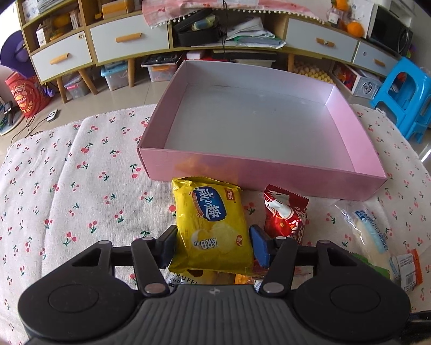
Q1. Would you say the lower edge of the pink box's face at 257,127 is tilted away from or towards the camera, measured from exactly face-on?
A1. towards the camera

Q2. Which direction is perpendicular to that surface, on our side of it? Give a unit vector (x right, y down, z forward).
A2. (0.05, -0.57, -0.82)

